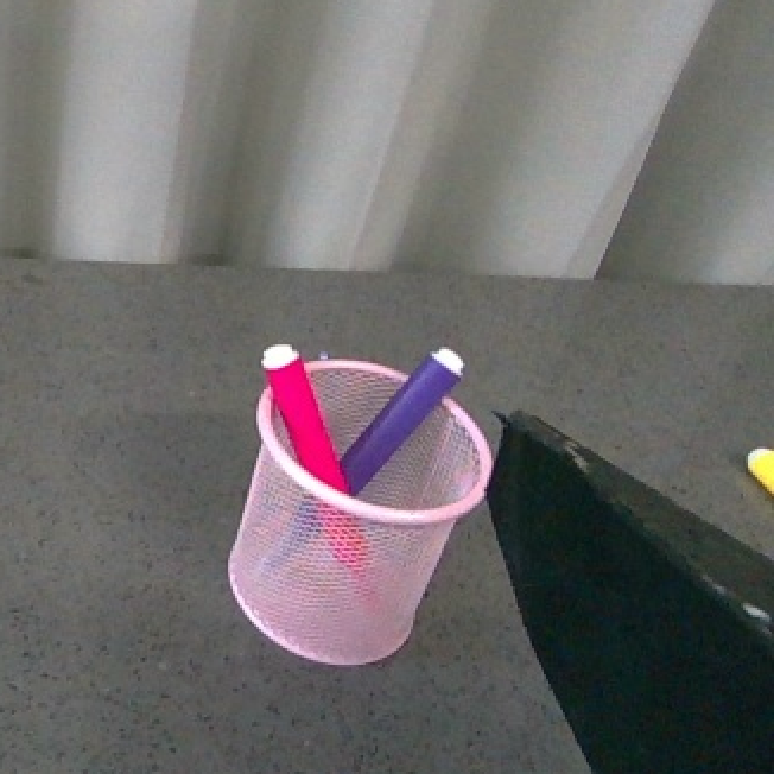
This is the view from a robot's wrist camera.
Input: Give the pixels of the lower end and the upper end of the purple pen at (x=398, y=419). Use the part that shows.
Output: (x=342, y=484) and (x=455, y=353)
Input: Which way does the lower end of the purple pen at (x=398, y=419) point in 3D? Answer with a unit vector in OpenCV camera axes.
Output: x=-0.50, y=0.64, z=0.58
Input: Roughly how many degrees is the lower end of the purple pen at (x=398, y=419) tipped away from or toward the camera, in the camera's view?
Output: 37° away from the camera.
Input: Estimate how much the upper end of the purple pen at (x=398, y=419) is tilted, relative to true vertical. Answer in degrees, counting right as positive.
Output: 17
